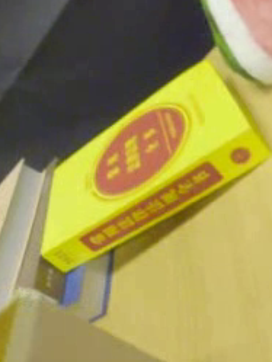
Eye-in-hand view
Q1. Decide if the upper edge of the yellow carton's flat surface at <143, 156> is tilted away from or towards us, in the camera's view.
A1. Away.

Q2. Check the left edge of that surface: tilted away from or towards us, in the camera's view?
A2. Away.

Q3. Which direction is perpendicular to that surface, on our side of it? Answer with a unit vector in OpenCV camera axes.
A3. (-0.63, -0.58, -0.52)

